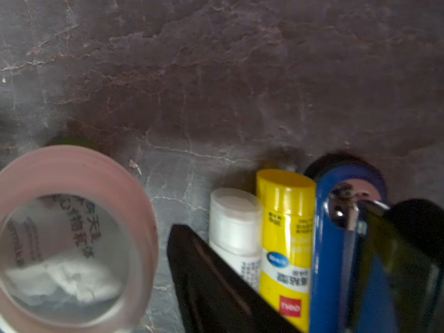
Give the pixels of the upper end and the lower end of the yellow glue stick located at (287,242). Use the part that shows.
(286,170) and (288,325)
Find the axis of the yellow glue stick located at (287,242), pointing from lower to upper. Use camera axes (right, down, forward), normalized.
x=0.04, y=-0.96, z=-0.27
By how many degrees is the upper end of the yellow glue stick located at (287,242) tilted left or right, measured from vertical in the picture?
1° left
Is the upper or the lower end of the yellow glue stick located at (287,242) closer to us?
The upper end
